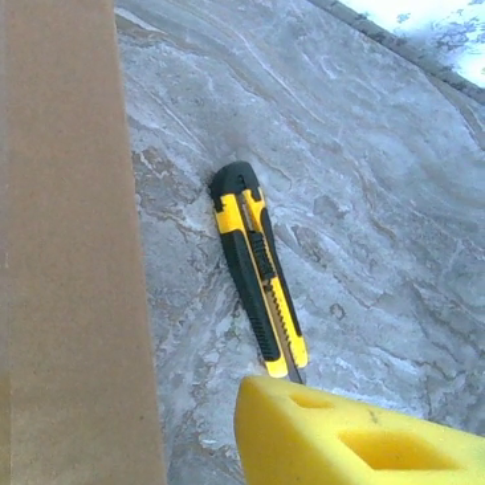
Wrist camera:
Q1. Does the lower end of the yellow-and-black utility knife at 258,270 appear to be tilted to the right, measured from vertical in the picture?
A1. Yes.

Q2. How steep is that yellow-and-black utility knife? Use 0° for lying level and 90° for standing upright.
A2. 3°.

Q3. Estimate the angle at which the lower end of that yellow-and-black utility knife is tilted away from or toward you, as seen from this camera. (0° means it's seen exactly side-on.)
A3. 6° away from me.

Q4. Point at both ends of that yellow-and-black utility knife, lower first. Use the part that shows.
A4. 293,384 and 224,165

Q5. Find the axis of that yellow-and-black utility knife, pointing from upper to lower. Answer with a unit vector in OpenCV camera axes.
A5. [0.28, 0.96, 0.05]

